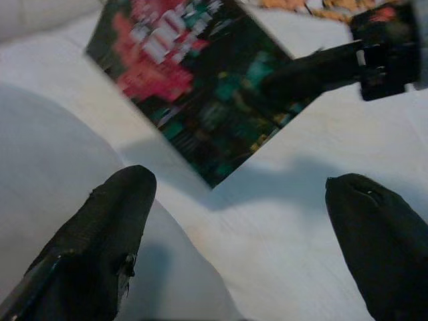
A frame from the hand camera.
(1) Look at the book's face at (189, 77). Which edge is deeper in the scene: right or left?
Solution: Left.
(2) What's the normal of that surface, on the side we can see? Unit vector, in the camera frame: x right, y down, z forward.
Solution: x=-0.34, y=0.33, z=-0.88
